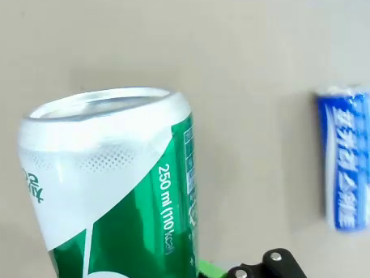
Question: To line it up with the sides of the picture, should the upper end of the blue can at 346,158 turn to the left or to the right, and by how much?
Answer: Turn it right by 2°.

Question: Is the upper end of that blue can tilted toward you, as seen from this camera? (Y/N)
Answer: Y

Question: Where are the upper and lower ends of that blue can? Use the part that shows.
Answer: 339,86 and 344,231

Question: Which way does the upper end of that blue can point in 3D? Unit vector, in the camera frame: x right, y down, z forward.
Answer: [-0.20, -0.96, -0.17]

